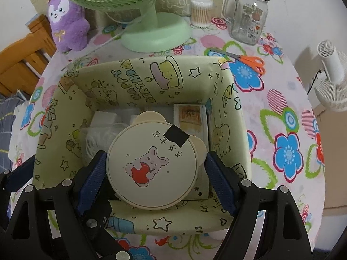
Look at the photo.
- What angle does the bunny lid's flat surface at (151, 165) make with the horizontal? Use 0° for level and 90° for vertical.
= 7 degrees
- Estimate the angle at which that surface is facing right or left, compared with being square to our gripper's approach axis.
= left by 2 degrees
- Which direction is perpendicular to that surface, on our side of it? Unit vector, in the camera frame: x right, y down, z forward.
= x=0.08, y=-0.37, z=-0.92
